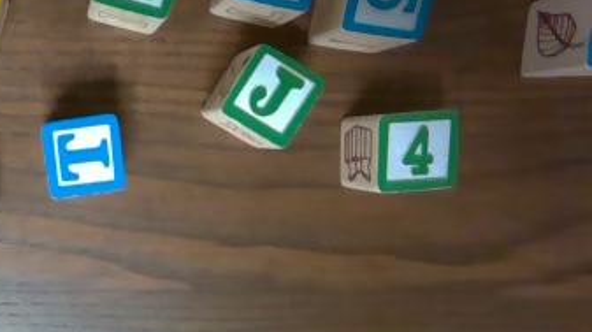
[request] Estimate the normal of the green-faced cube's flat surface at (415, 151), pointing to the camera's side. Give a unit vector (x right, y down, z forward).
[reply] x=0.37, y=0.04, z=-0.93
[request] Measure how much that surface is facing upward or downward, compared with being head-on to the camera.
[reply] downward by 2°
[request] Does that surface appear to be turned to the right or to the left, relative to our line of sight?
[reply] to the right
